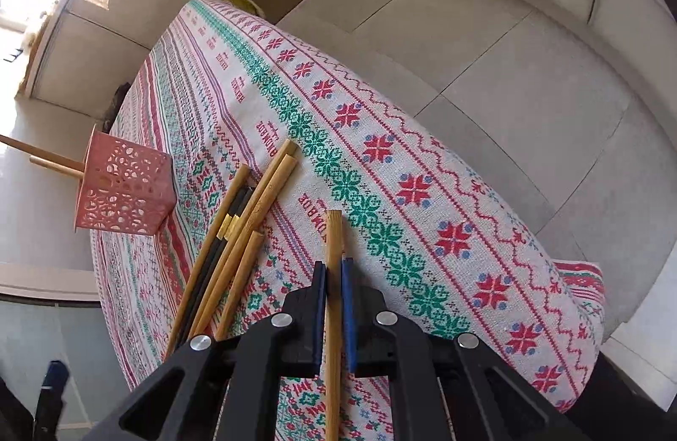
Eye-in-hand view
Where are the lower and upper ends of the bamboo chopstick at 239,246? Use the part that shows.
194,339 and 290,155
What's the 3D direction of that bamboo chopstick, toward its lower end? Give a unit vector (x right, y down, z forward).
[-0.54, 0.82, 0.19]
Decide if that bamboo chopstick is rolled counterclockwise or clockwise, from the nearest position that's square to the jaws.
CW.
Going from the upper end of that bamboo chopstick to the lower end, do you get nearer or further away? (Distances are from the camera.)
Further away.
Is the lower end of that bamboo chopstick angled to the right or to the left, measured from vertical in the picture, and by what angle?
Left by 28 deg.
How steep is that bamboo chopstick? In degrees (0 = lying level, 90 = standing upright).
0 deg.
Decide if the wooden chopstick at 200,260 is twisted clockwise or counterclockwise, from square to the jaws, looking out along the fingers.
CW.
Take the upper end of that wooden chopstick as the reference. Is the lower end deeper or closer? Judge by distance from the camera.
Deeper.
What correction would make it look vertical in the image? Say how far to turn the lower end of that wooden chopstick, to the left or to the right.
Turn it right by 22 deg.
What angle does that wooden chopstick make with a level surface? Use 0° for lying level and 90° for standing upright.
1 deg.
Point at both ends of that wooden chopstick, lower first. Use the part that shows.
166,359 and 246,164
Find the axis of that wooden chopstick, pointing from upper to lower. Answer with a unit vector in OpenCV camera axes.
[-0.53, 0.83, 0.17]
